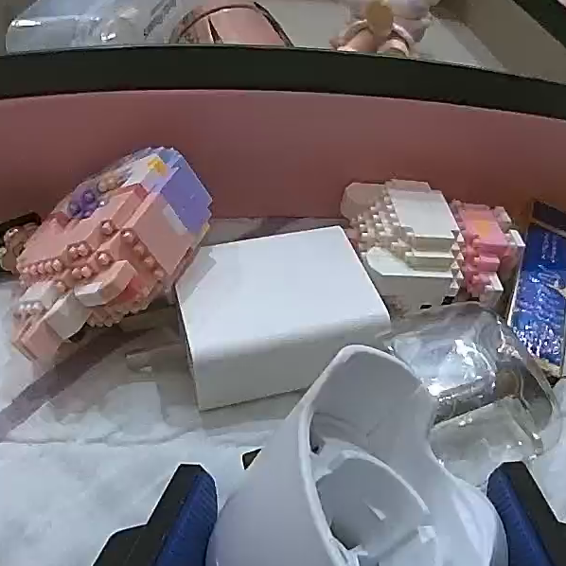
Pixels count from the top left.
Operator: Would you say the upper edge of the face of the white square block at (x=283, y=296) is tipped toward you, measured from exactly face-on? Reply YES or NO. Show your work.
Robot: Normal (right, down, forward): [0.07, -0.69, -0.72]
Result: NO
